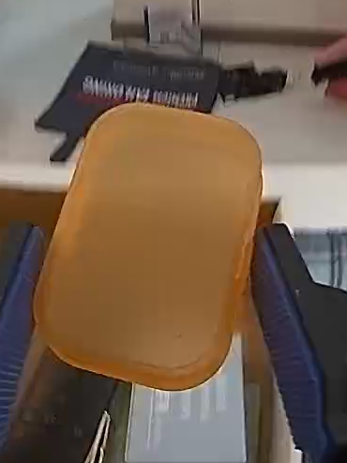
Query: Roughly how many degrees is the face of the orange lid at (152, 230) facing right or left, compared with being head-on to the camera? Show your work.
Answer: Normal (right, down, forward): [-0.01, -0.23, -0.97]
Result: left by 2 deg
